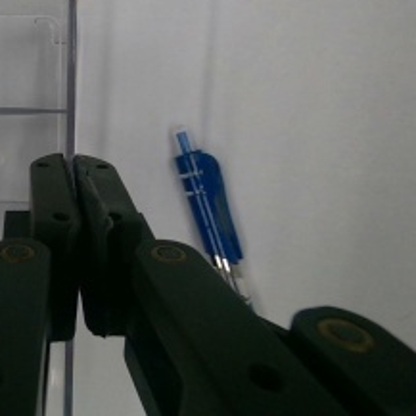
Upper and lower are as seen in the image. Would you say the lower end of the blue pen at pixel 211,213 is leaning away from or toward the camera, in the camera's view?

away from the camera

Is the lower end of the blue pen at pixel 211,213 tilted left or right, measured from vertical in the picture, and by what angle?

19° right

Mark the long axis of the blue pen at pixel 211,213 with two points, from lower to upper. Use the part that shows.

241,303 and 182,129

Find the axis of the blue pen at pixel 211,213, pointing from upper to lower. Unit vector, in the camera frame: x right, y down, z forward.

x=0.28, y=0.92, z=0.25

